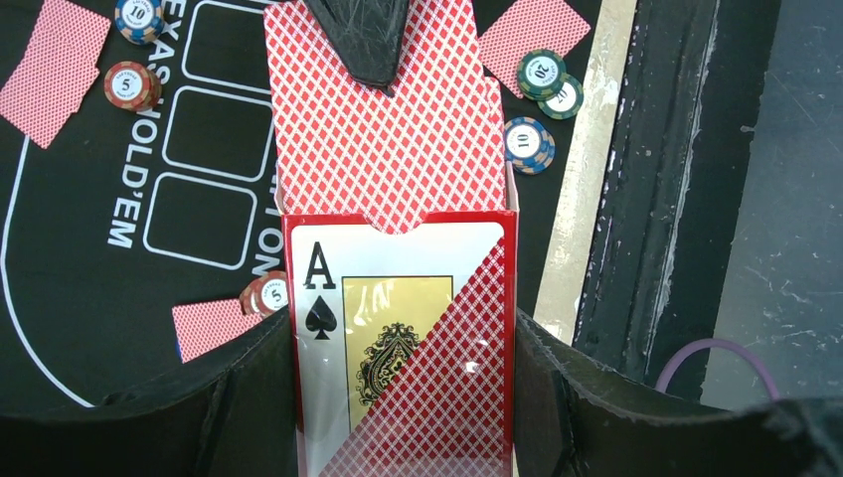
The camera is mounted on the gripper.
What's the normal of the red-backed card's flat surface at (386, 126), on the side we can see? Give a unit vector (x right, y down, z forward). [-0.03, -0.03, -1.00]
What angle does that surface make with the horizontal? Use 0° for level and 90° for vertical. 2°
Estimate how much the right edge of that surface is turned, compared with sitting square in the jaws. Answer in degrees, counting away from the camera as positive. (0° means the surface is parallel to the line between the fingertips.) -2
